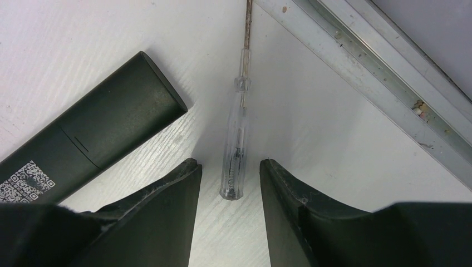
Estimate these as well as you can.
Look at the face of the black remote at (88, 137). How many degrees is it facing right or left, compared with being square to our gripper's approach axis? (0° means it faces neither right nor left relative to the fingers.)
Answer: Right by 1 degree
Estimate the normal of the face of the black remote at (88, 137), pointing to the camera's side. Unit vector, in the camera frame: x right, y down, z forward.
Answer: [0.03, 0.27, -0.96]
